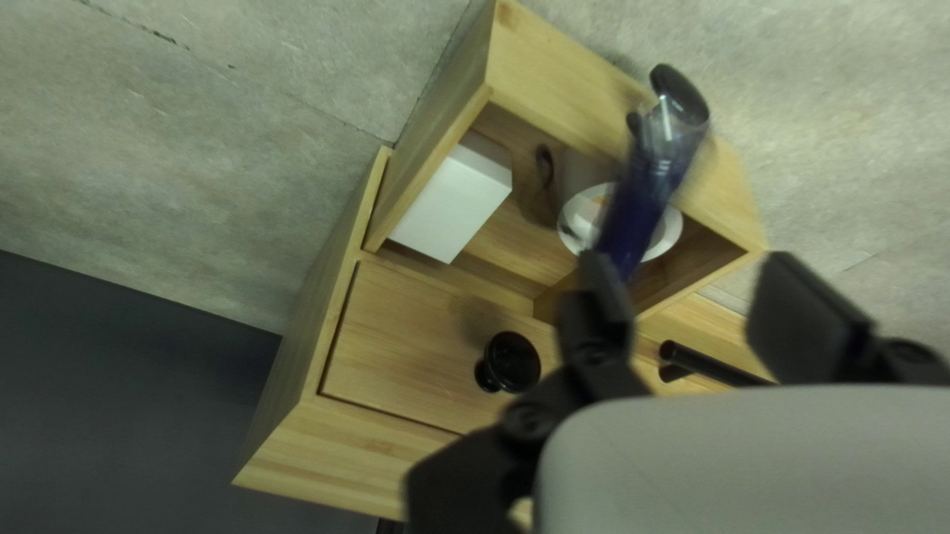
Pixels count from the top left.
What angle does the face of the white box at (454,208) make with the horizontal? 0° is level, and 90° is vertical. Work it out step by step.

Normal (right, down, forward): (-0.01, 0.73, -0.68)
Up: (-0.11, 0.80, -0.59)
Result: 9°.

